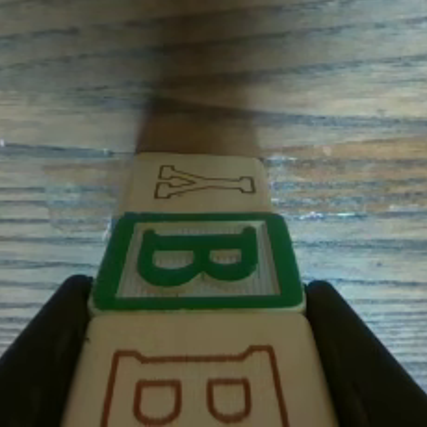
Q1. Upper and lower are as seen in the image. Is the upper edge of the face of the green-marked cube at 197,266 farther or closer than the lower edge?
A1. Farther

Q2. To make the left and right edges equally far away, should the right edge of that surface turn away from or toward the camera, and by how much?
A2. Turn it 2 degrees toward the camera

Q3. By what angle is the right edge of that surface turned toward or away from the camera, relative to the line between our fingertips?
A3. 2 degrees away

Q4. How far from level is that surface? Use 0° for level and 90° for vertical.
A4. 85 degrees

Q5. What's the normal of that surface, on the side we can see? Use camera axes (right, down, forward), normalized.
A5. [0.03, -0.86, -0.51]

